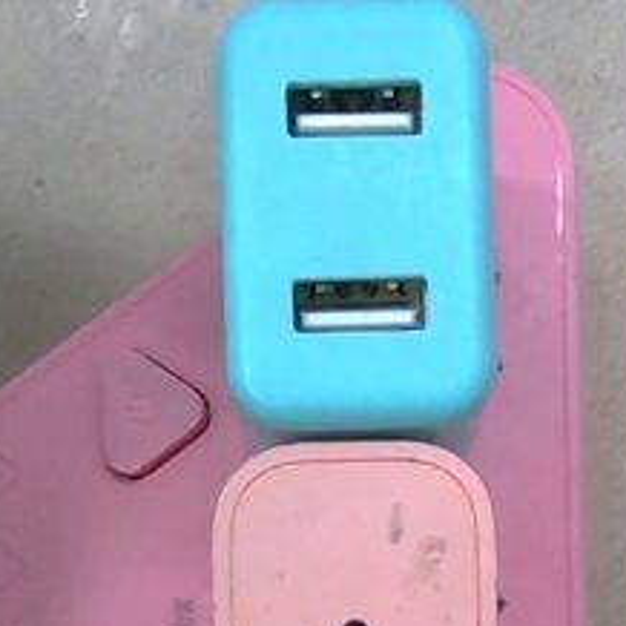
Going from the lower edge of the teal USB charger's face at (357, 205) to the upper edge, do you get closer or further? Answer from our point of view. Further
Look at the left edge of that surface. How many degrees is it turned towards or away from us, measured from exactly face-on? Away by 5 degrees
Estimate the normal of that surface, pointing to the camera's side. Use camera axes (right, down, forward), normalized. x=-0.12, y=-0.23, z=-0.97
